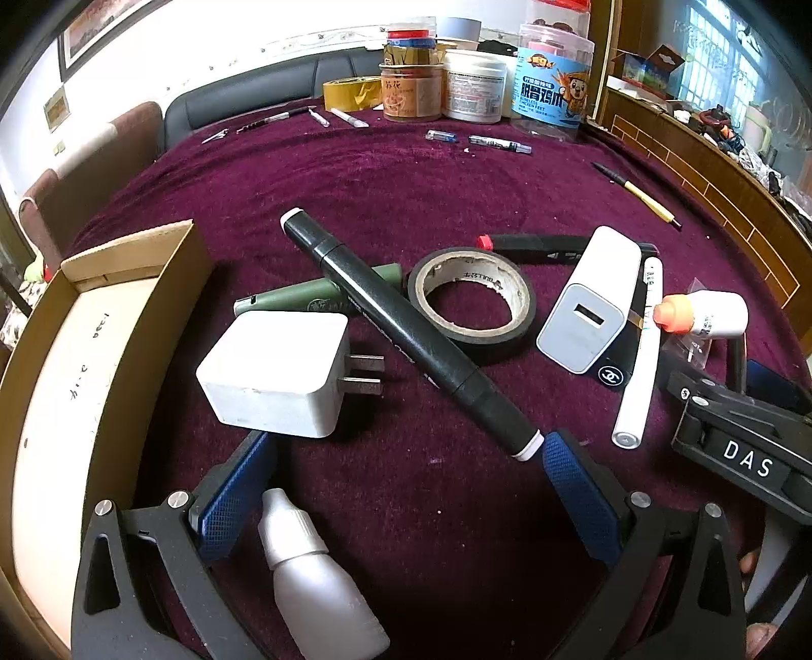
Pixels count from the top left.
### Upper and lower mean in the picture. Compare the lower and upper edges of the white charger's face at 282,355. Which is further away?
Upper

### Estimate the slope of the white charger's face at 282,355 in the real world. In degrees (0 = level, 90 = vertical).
17°

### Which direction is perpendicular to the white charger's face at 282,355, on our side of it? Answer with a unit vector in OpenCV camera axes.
x=0.07, y=-0.80, z=-0.60

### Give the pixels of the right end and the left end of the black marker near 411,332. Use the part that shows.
534,453 and 287,212

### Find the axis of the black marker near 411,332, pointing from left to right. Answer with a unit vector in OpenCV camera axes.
x=0.69, y=0.68, z=-0.24

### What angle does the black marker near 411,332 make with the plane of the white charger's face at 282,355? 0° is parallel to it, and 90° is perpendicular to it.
20°

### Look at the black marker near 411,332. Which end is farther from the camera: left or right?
Left

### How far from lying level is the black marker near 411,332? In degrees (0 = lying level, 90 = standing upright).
12°

